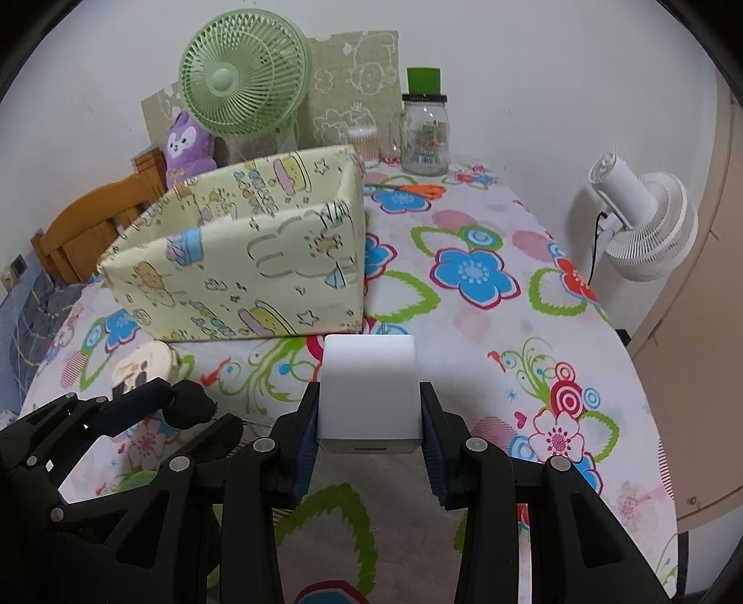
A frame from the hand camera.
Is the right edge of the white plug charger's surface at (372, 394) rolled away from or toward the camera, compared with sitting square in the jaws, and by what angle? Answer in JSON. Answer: {"direction": "toward", "degrees": 2}
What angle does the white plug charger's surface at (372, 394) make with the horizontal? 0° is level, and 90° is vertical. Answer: 7°
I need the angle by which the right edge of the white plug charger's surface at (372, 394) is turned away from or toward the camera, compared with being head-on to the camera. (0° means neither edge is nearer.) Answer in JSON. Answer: {"direction": "toward", "degrees": 1}
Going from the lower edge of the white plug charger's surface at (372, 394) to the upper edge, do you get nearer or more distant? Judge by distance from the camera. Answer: more distant
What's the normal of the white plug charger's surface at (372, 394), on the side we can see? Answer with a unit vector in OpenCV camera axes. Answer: (-0.02, -0.64, -0.77)
